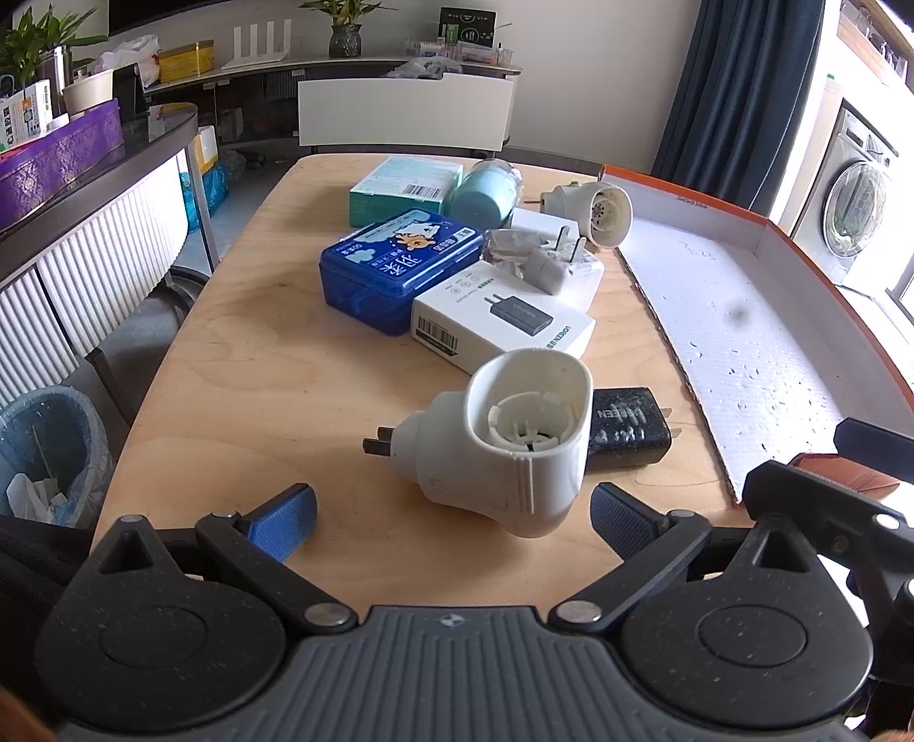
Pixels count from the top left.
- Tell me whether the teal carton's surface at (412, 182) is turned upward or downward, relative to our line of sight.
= Up.
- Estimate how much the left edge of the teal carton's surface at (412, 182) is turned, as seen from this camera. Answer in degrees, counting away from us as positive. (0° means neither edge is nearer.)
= -1
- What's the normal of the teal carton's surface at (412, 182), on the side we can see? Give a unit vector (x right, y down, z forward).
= [0.06, -0.71, -0.71]
